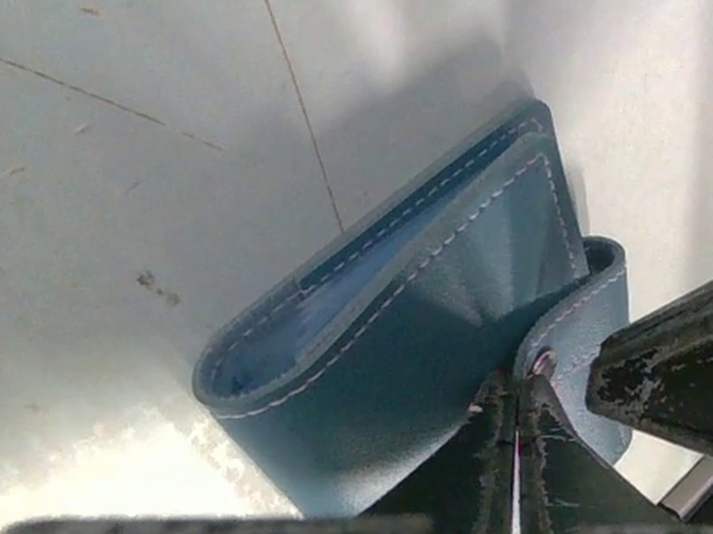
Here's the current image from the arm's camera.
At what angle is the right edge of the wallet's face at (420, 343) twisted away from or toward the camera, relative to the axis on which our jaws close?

44 deg away from the camera

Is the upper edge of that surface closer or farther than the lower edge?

closer

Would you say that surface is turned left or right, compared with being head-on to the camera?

right

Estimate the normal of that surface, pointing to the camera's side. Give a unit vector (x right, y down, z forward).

x=0.54, y=0.35, z=-0.76

